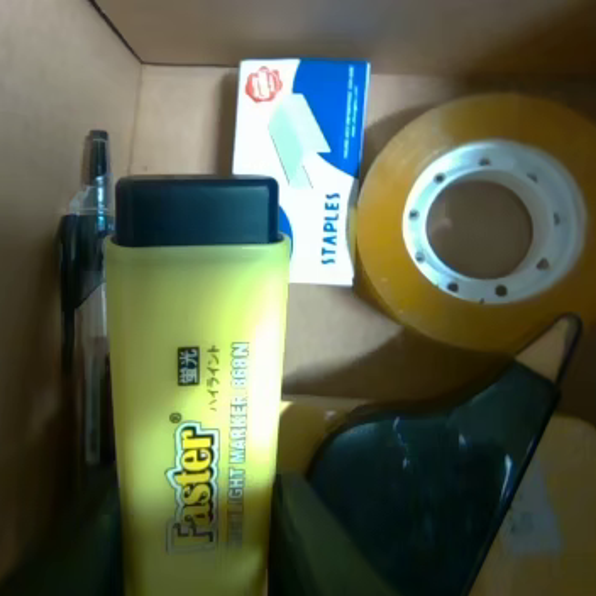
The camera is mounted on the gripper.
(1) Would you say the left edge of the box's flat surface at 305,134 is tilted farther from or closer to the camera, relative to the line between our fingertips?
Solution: Farther.
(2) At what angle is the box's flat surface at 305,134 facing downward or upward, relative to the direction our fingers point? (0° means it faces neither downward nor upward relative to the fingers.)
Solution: Up by 29 degrees.
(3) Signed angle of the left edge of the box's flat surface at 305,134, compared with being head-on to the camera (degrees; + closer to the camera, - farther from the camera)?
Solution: 2
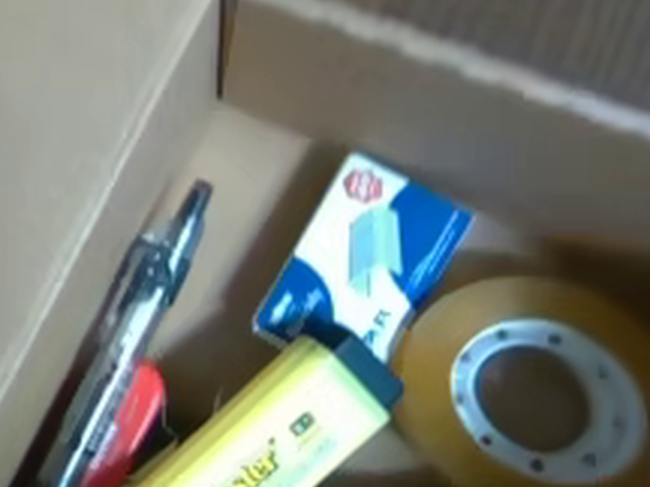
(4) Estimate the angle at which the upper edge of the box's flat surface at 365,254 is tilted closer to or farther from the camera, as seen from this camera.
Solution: Farther by 4 degrees.
